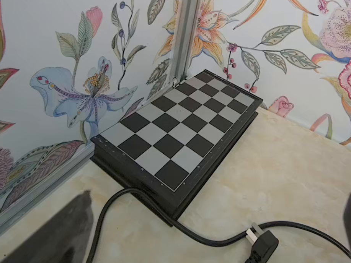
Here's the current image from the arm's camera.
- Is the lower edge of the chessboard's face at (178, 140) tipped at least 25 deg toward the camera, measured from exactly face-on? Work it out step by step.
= Normal (right, down, forward): (0.15, -0.74, -0.66)
Result: Yes.
